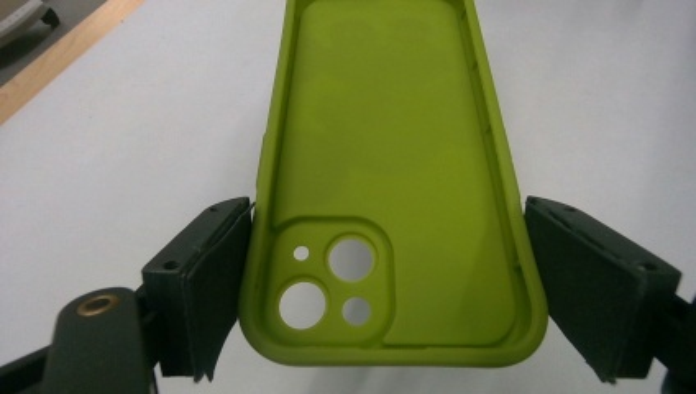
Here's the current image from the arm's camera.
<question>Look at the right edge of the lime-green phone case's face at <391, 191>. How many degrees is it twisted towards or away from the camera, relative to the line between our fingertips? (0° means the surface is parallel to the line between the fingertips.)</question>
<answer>towards by 2 degrees</answer>
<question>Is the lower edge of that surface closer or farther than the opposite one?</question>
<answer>closer</answer>
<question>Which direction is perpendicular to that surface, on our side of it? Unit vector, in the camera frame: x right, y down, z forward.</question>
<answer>[-0.03, -0.46, -0.89]</answer>
